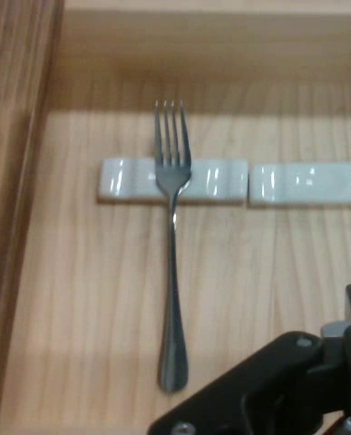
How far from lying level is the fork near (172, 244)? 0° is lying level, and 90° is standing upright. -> 3 deg
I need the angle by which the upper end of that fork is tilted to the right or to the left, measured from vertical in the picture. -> 0 deg
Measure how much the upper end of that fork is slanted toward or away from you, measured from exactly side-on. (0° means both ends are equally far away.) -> Away by 13 deg
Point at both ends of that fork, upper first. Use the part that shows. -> (172, 101) and (172, 392)
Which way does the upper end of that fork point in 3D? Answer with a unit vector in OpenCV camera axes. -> [0.00, -0.97, 0.26]
